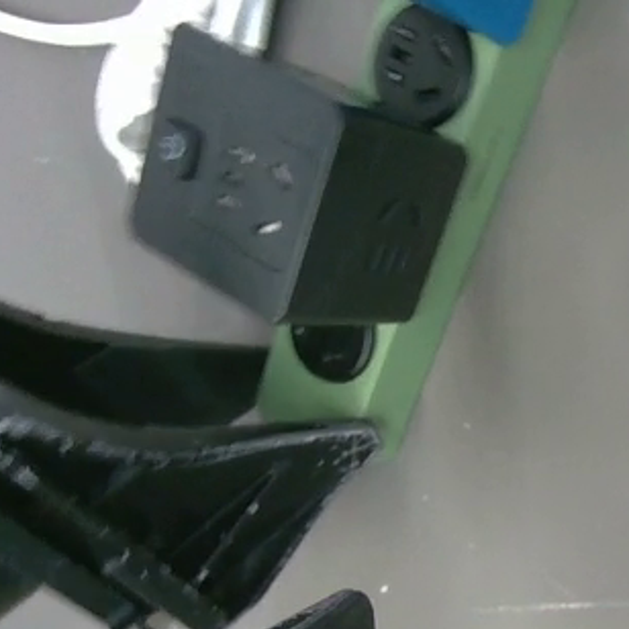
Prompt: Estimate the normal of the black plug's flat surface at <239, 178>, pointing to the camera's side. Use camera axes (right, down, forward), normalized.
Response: (-0.65, 0.01, -0.76)

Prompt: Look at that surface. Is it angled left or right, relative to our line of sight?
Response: Left.

